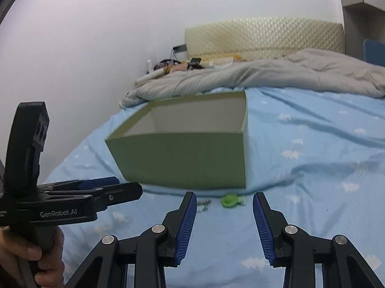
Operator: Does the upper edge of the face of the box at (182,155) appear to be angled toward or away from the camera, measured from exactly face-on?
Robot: Toward the camera.
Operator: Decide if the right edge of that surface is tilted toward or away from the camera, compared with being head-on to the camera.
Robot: Toward the camera.
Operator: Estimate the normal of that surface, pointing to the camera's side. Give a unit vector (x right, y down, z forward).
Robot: x=-0.30, y=0.50, z=-0.81
